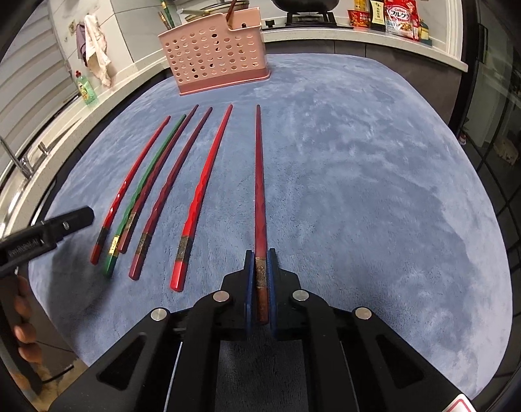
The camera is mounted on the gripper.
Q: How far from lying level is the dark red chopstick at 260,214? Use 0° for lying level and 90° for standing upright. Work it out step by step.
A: Ends: lower 262,323; upper 258,104
Axis, upper to lower (right, down, forward): (0.02, 0.80, -0.60)
Up: (-0.17, -0.57, -0.80)
Result: 1 degree
